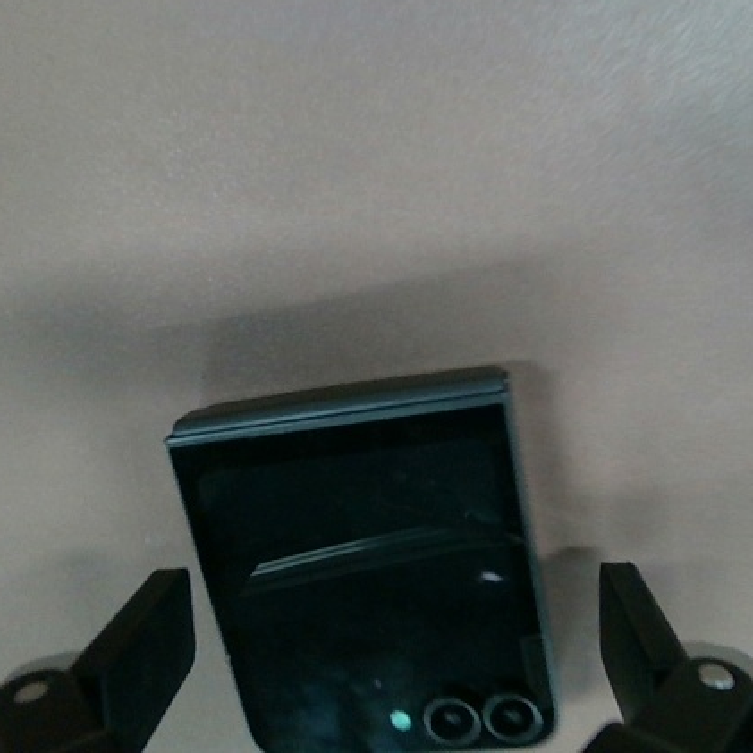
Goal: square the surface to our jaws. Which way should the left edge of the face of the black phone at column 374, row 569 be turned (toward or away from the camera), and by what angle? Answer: turn it 5 deg toward the camera
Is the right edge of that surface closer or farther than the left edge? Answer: closer
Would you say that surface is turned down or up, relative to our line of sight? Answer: down
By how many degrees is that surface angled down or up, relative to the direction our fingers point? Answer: 4 deg down
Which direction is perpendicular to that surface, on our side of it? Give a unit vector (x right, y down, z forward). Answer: (-0.17, 0.25, -0.95)
